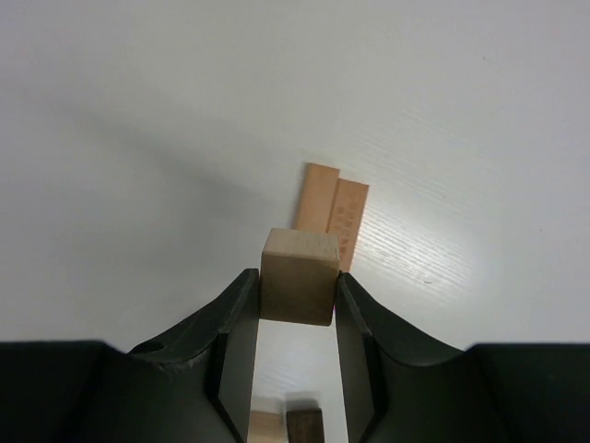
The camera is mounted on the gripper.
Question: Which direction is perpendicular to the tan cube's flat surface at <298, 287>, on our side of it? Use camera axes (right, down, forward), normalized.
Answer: x=-0.08, y=0.32, z=-0.94

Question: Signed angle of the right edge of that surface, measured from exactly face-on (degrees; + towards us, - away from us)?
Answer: 5

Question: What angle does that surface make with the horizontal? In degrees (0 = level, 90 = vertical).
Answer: 17°

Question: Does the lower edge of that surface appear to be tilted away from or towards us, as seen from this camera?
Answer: away

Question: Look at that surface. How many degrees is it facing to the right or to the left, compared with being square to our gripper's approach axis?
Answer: left by 5°

